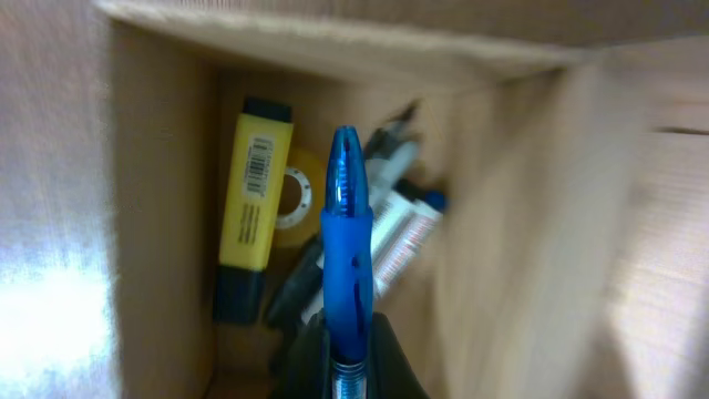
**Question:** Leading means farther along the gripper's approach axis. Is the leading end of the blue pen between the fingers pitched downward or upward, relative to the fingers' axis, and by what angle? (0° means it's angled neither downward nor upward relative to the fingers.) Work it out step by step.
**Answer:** Ends: upper [346, 126]; lower [350, 397]
Axis, lower to upper (right, down, forward): [-0.01, -0.98, -0.18]
Fingers: [0.00, -0.42, 0.91]
Result: 75° up

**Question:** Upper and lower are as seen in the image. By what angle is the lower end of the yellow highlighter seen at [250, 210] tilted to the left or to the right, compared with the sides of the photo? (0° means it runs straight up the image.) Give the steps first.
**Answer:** Ends: lower [229, 323]; upper [270, 101]
Result: 10° left

